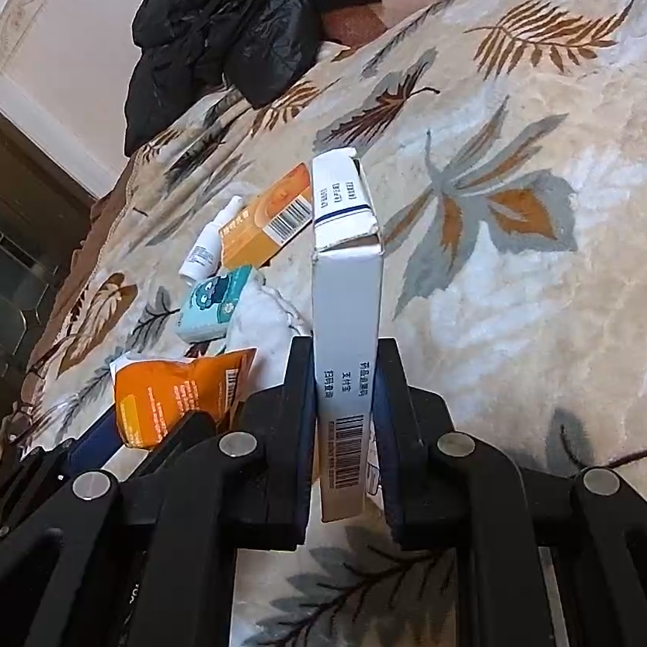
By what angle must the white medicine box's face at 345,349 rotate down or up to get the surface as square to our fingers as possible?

Turn it up by 8°

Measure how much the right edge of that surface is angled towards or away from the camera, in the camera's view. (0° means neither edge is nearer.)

Away from the camera by 5°

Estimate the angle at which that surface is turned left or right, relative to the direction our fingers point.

Right by 3°

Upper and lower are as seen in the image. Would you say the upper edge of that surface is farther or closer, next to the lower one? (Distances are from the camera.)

Closer

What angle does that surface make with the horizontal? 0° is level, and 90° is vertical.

79°

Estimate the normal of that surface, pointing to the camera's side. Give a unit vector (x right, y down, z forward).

(0.04, 0.56, -0.83)

